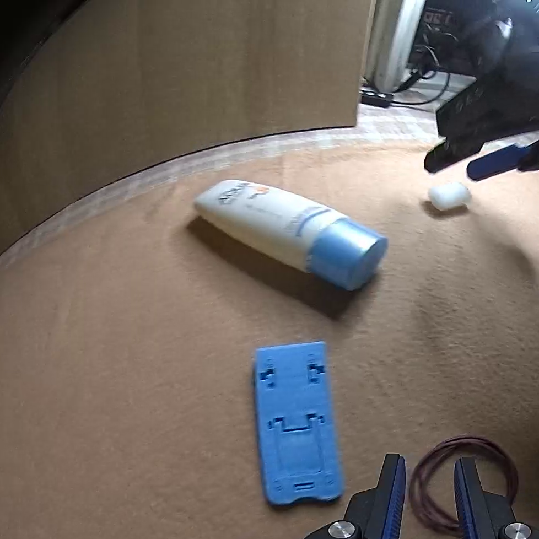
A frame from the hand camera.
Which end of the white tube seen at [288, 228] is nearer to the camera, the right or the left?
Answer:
Right
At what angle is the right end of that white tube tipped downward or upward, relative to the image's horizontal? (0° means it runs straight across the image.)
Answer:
22 deg down
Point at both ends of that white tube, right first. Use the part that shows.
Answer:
[377, 267] and [198, 194]
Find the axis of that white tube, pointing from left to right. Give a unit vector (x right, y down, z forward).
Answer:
(0.76, 0.37, -0.54)
